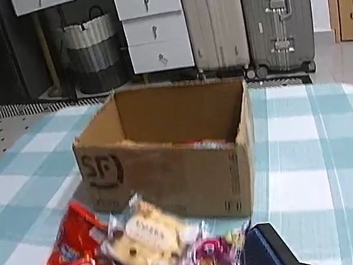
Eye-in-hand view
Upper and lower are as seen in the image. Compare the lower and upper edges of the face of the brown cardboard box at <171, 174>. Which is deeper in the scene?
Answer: Lower.
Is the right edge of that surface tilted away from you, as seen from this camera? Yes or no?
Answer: No.
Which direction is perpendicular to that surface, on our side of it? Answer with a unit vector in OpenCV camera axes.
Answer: x=-0.24, y=0.51, z=-0.83
